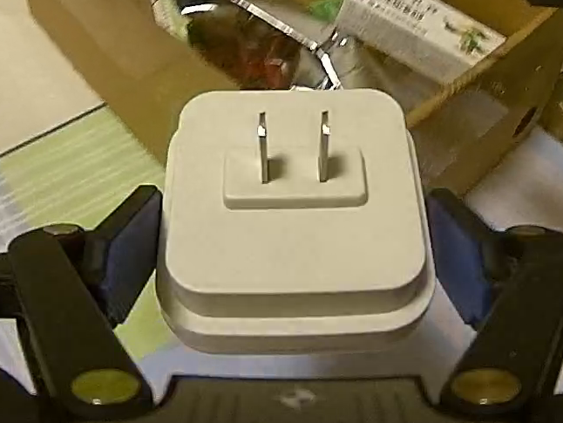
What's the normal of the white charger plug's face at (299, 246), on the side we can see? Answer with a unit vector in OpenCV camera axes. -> (-0.02, -0.50, -0.87)
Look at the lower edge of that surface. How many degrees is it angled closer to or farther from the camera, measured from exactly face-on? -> closer to the camera by 27 degrees
